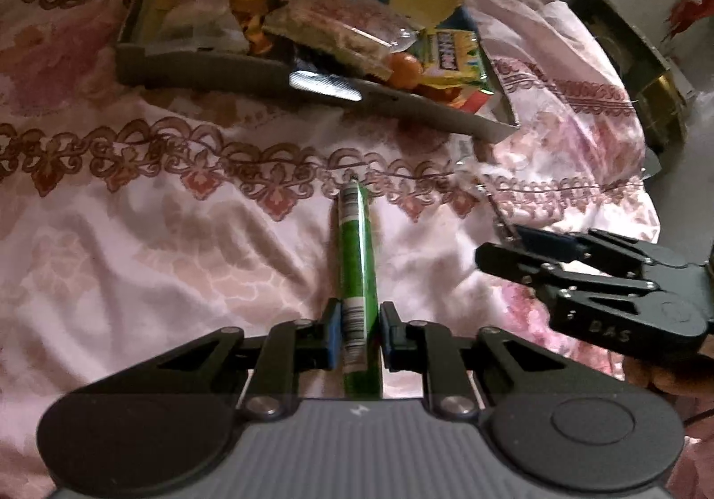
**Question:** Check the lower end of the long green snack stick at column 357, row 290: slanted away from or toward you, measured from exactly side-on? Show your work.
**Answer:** Ends: lower column 363, row 399; upper column 351, row 180
Axis, upper to lower (right, down, forward): x=0.05, y=0.82, z=-0.57
Result: toward

